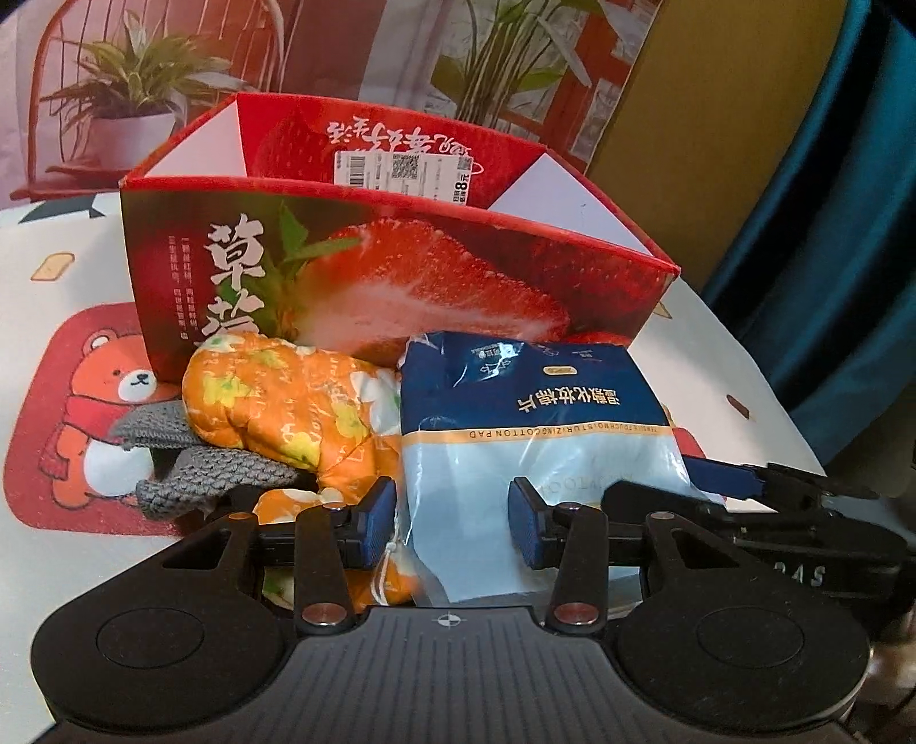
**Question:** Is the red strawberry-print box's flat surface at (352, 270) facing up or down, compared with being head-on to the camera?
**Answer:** Down

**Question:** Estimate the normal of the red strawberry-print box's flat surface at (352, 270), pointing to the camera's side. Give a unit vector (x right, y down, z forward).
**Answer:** [0.19, 0.71, -0.67]

